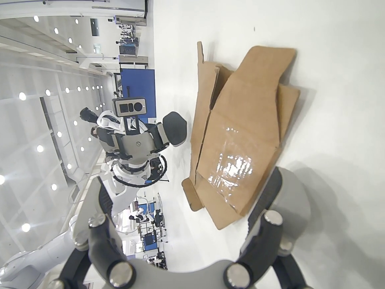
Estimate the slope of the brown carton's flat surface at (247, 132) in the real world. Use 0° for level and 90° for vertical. 12°
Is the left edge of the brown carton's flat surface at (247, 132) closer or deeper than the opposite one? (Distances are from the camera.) Deeper
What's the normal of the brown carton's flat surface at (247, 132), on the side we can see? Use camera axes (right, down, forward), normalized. (-0.83, 0.04, -0.55)
